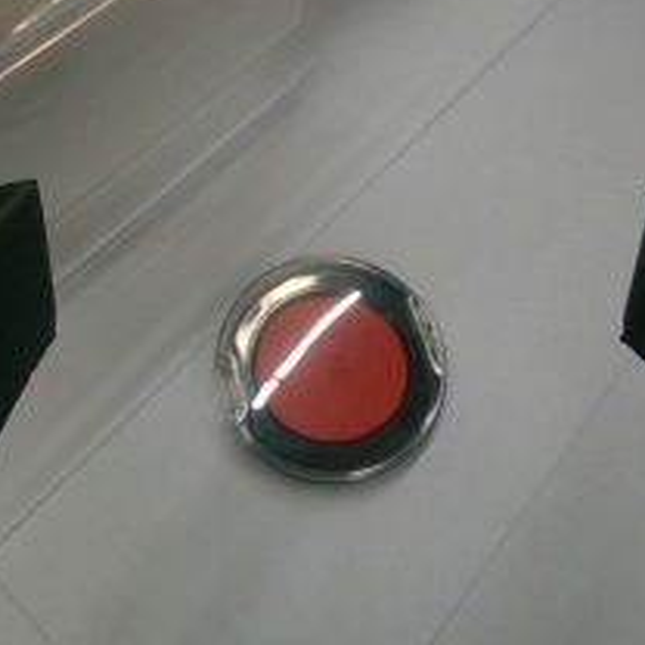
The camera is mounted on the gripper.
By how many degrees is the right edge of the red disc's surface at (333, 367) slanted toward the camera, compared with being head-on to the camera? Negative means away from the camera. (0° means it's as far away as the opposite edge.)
-5
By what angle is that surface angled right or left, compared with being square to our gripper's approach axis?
2° right
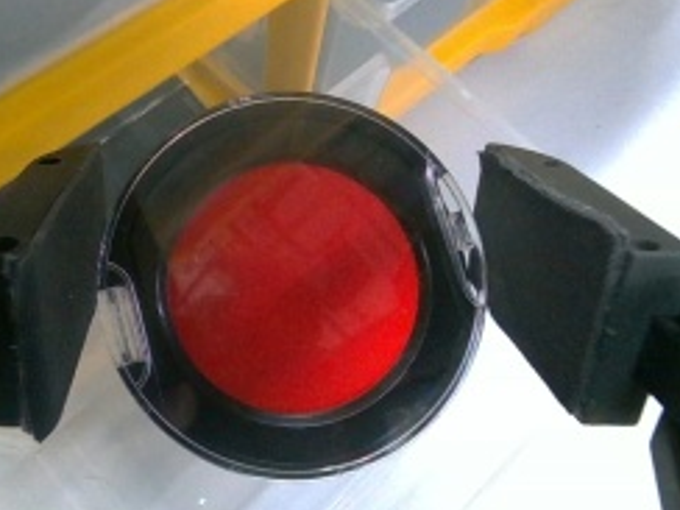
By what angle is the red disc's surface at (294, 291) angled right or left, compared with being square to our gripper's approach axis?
1° right
